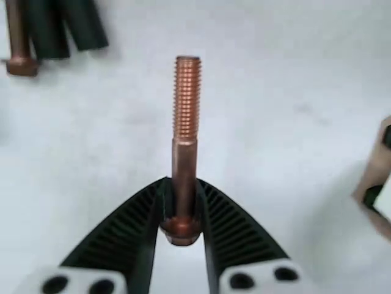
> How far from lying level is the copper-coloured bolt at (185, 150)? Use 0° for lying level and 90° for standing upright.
6 deg
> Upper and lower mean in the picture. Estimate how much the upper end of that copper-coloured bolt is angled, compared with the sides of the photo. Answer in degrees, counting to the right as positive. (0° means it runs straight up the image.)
2
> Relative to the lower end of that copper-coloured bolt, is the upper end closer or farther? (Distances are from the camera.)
closer
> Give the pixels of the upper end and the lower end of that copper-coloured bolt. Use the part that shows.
(188, 56) and (182, 245)
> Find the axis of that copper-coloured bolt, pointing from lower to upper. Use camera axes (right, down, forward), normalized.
(0.04, -0.96, -0.29)
